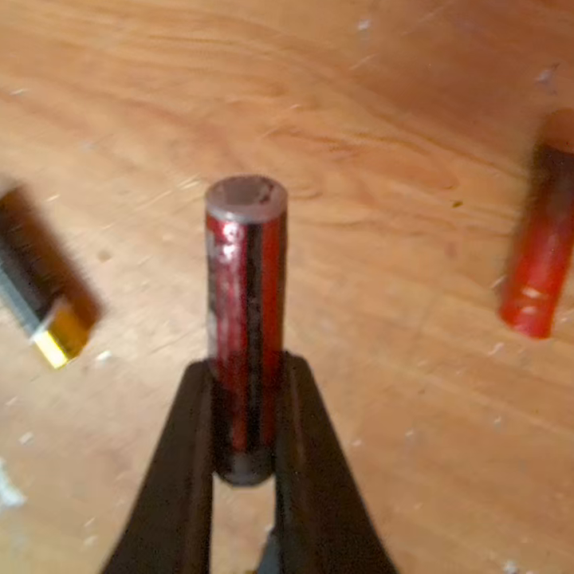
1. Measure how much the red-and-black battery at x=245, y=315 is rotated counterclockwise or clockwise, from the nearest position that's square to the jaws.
1° CW.
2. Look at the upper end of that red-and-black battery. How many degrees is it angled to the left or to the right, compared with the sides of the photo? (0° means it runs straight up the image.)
1° right.
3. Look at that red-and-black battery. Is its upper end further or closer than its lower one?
Closer.
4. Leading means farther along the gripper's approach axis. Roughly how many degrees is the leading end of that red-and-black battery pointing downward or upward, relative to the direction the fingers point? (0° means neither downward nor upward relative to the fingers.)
75° up.
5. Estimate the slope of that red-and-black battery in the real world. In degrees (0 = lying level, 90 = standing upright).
4°.
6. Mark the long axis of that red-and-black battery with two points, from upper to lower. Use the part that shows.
x=248, y=174 and x=242, y=486
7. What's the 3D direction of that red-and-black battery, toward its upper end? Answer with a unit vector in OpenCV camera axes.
x=0.05, y=-0.86, z=-0.51
